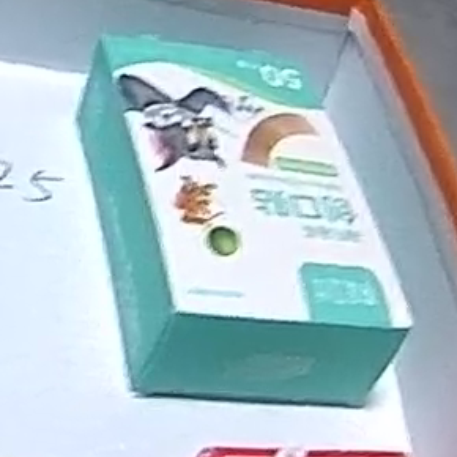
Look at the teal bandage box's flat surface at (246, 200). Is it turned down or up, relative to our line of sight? up
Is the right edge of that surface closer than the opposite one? no
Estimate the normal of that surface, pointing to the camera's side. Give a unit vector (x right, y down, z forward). (0.37, -0.69, -0.62)
